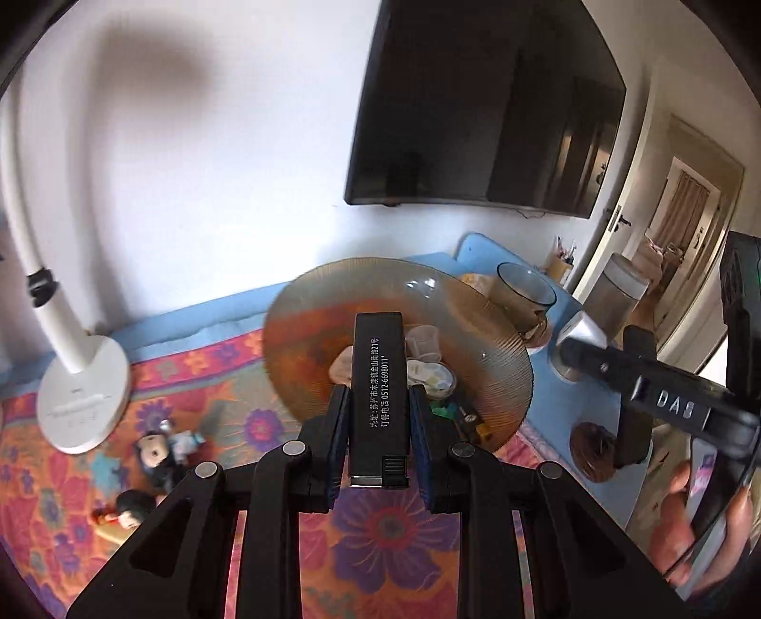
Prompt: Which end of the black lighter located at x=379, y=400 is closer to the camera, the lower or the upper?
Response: Lower

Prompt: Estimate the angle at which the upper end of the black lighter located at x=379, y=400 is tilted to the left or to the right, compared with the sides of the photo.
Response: 1 deg right

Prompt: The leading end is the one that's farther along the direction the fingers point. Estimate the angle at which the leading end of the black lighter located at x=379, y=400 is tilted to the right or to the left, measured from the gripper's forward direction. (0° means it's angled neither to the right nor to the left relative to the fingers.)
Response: 2 deg right

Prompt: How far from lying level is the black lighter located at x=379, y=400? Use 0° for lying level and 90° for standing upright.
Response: 12 deg

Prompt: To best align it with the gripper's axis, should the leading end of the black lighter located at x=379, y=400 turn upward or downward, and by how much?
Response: Turn it 36 deg down

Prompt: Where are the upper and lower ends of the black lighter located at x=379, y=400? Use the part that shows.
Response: x=381, y=311 and x=378, y=488

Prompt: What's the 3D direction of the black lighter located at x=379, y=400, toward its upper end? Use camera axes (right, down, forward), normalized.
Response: [0.01, -0.76, 0.65]

